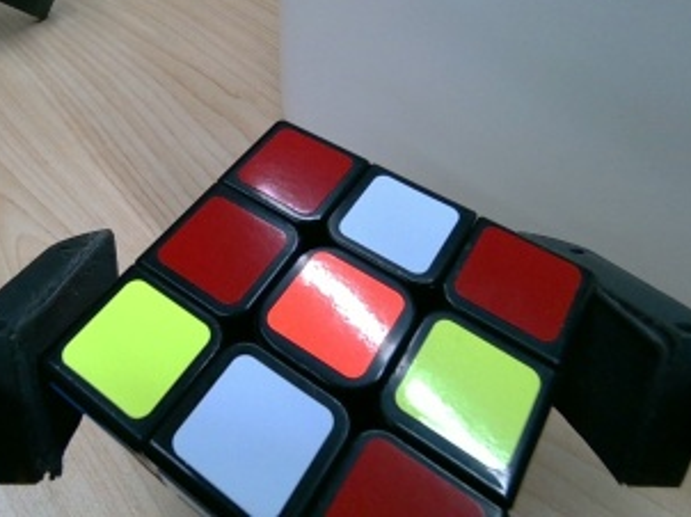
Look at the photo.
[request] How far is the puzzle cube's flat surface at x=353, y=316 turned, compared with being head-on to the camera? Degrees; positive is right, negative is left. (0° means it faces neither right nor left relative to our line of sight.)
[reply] 9
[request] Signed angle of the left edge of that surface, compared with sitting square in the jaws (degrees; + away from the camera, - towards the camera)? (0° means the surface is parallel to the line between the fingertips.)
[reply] 0
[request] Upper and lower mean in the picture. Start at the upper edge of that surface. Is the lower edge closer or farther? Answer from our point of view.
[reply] closer
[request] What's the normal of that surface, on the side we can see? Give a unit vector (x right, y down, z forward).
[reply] x=0.13, y=-0.52, z=-0.85
